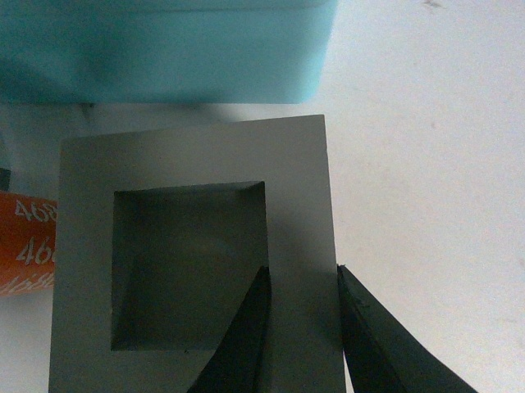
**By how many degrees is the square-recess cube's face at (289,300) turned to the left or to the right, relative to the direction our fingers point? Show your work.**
Normal (right, down, forward): (-0.11, -0.18, -0.98)
Fingers: (0.01, -0.49, 0.87)
Result: to the left by 9°

